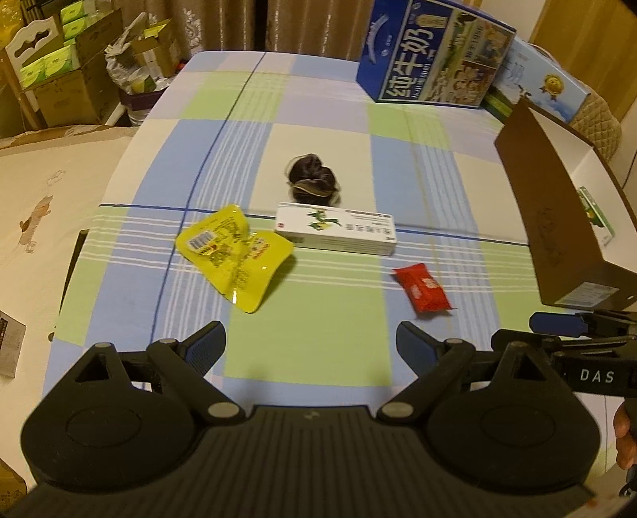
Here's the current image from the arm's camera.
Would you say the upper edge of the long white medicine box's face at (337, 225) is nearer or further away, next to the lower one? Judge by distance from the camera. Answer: further away
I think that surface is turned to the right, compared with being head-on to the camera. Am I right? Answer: yes
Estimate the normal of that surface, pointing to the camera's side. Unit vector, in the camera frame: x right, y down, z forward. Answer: x=0.14, y=-0.50, z=-0.85
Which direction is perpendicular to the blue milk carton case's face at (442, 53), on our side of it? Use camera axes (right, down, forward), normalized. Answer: x=0.31, y=0.86, z=-0.41
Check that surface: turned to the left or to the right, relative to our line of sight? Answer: right
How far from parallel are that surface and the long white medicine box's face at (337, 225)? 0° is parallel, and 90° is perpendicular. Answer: 88 degrees
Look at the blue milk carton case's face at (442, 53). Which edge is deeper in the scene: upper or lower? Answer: lower
